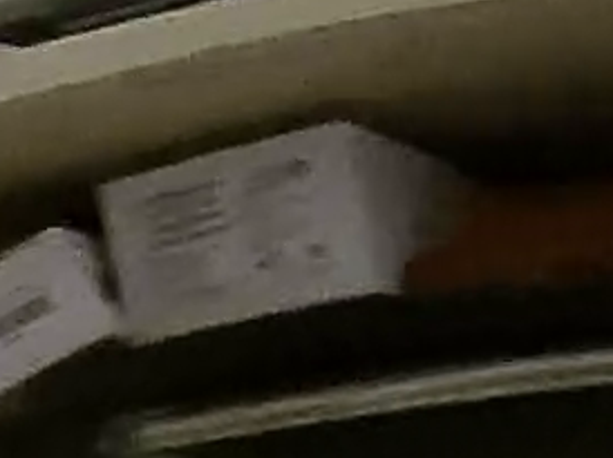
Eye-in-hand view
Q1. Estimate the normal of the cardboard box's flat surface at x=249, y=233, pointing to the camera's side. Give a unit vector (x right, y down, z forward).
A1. x=-0.38, y=-0.14, z=-0.91

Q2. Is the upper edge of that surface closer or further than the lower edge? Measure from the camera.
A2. Further.

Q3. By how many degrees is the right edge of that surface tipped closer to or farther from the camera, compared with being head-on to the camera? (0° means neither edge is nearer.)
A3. Closer by 24 deg.

